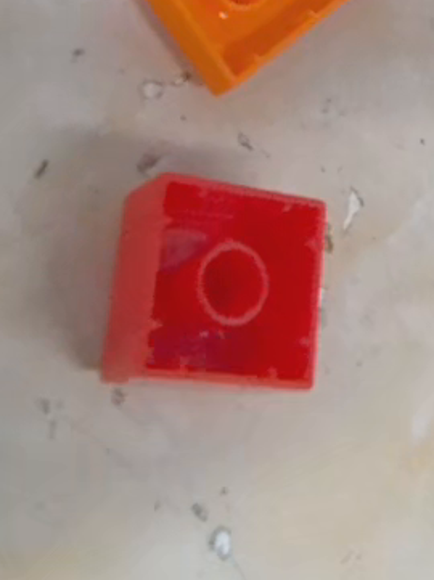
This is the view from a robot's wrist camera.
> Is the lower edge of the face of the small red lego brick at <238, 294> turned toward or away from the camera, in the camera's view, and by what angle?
0 degrees
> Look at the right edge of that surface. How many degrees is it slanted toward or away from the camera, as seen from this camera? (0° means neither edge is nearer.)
10 degrees away
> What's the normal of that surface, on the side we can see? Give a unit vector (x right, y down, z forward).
(0.15, 0.00, -0.99)
